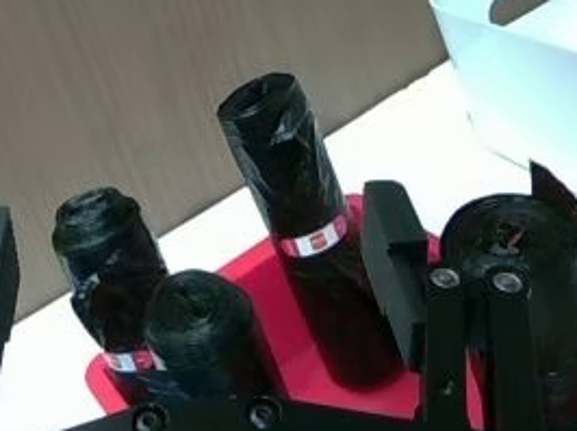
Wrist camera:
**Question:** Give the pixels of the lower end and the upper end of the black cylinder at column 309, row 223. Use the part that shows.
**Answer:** column 365, row 387 and column 259, row 77

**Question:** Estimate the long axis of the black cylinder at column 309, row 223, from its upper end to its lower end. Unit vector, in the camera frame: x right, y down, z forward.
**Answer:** [0.28, 0.83, 0.48]

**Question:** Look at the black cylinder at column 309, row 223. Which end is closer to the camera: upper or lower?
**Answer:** Upper

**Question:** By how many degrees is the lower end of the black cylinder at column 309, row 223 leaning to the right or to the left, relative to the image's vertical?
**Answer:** 19° right

